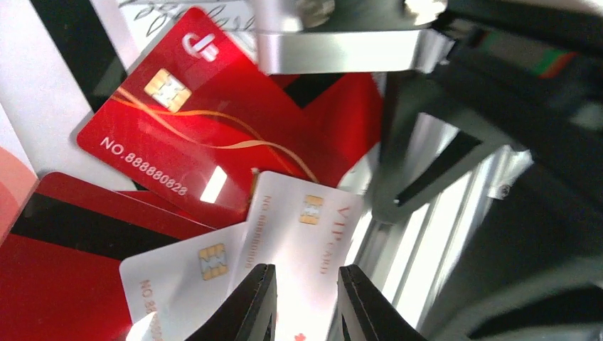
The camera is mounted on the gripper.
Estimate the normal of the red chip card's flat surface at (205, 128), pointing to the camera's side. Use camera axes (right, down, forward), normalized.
[0.55, 0.10, -0.83]
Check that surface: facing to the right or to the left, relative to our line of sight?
To the right.
